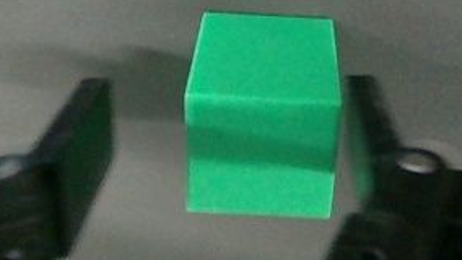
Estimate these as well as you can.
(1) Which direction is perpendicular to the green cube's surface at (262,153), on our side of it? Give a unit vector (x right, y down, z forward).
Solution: x=-0.05, y=0.62, z=-0.78
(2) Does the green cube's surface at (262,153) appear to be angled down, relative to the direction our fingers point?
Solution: yes
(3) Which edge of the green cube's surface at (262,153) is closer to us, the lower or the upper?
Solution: upper
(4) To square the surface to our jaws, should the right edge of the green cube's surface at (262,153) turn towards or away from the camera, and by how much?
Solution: 0 degrees
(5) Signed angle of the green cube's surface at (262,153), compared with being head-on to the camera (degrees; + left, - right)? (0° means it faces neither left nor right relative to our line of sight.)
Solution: 1
